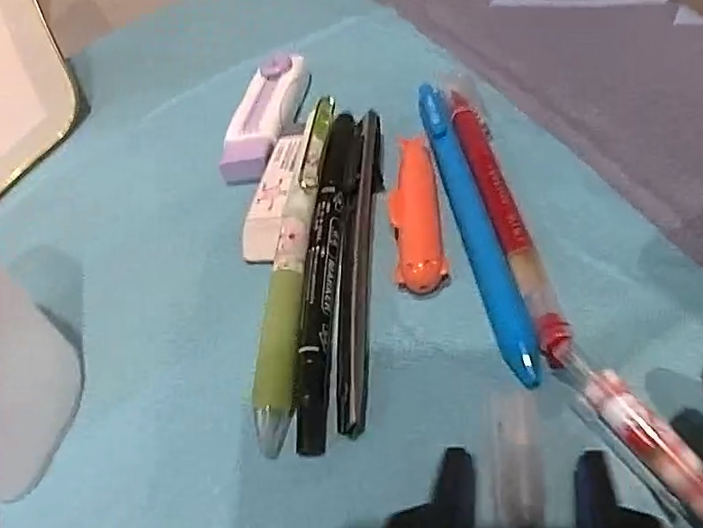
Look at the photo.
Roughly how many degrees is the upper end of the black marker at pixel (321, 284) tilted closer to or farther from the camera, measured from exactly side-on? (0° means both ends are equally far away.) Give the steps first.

Ends: upper (344, 113); lower (312, 456)
Axis, lower to upper (right, down, forward): (0.05, -0.80, 0.59)
Result: 38° farther

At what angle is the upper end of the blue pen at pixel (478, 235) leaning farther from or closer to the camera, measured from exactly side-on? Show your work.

Ends: upper (423, 84); lower (534, 387)
Axis, lower to upper (right, down, forward): (-0.14, -0.75, 0.64)
Result: 44° farther

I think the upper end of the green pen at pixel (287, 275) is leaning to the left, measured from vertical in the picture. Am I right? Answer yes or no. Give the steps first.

Ends: upper (324, 96); lower (268, 457)
Result: no

